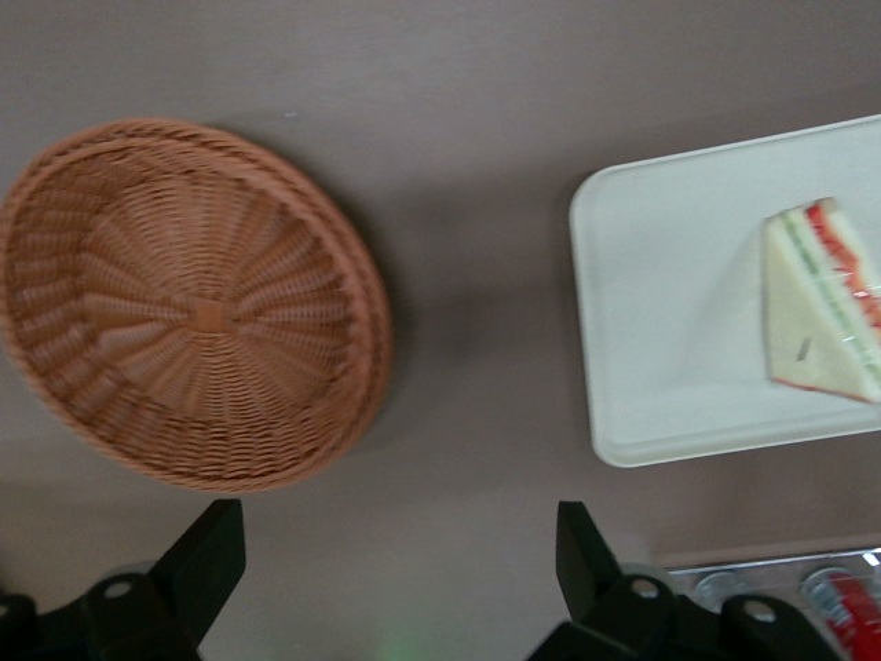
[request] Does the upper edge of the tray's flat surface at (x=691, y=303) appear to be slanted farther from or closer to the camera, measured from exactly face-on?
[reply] Closer to the camera
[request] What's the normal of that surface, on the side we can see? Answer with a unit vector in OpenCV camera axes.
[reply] x=-0.03, y=0.40, z=-0.92
